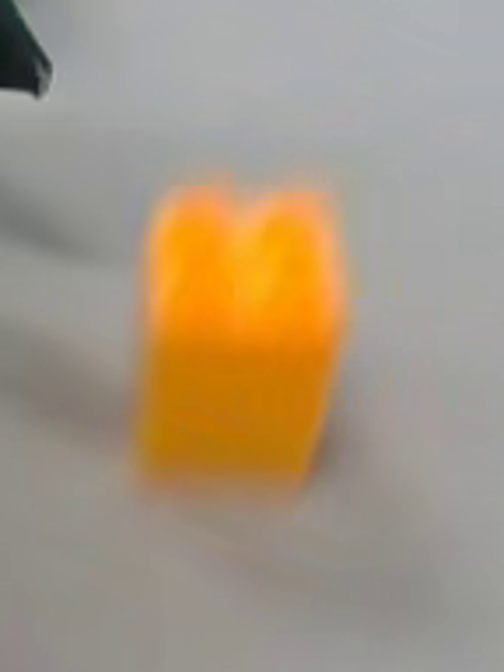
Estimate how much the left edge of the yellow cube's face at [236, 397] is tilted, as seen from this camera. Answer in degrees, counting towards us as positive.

3

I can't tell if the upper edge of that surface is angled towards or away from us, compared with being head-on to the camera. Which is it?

Towards us

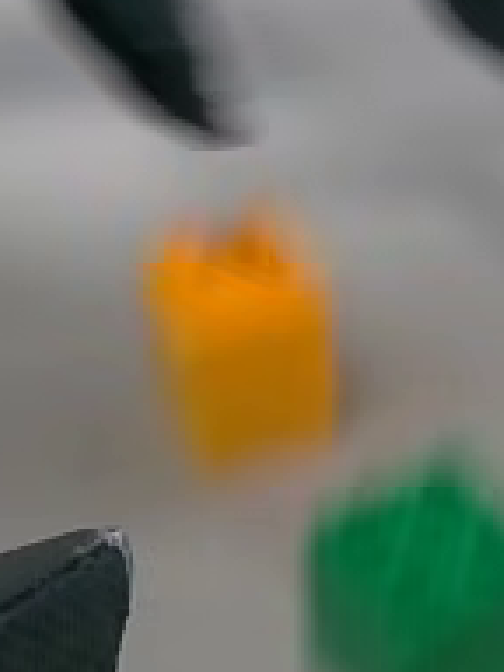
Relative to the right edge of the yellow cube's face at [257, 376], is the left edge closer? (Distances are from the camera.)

Yes

